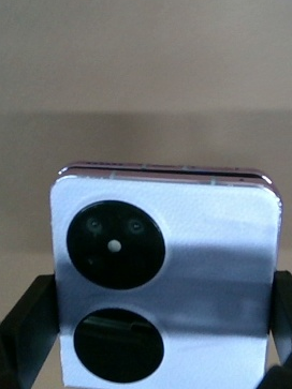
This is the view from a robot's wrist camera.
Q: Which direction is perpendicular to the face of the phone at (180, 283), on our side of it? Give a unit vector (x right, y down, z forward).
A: (-0.12, 0.36, -0.92)
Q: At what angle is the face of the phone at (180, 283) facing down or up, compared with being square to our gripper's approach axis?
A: 6° down
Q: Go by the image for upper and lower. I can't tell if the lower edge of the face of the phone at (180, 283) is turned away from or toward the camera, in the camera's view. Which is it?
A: away
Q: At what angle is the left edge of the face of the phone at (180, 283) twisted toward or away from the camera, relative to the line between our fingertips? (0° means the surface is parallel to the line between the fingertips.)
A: 1° away
